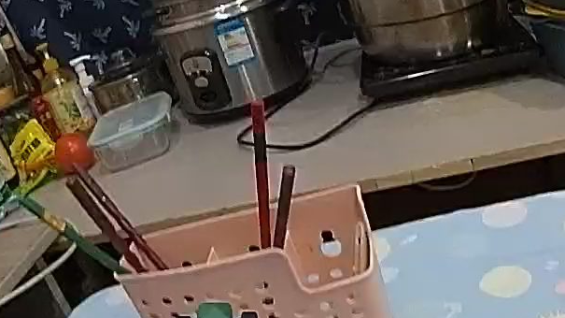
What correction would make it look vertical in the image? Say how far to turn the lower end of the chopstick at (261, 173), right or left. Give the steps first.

Ends: lower (266, 247); upper (257, 98)
Result: Turn it 3 degrees left.

